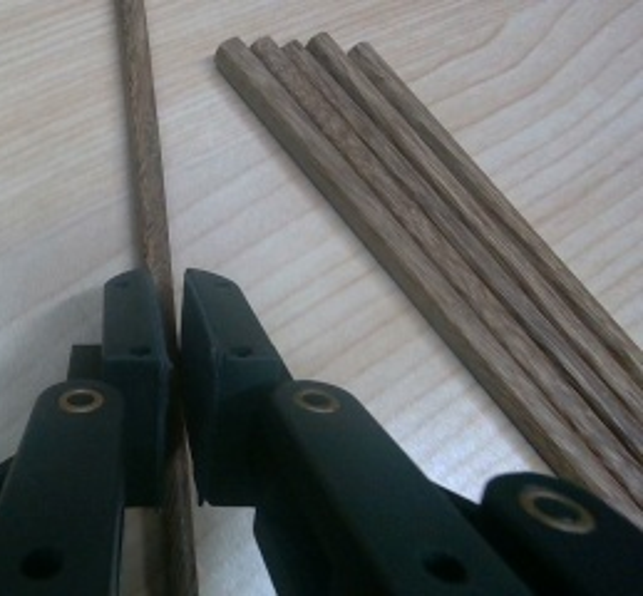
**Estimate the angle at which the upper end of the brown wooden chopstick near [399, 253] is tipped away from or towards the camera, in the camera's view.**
Away by 2 degrees

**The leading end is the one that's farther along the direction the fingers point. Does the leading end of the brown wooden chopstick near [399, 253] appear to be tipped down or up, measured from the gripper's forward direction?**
Up

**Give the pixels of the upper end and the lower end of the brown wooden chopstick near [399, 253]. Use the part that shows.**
[222, 46] and [628, 521]

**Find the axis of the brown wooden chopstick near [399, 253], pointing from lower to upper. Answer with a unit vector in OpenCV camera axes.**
(-0.59, -0.81, 0.04)

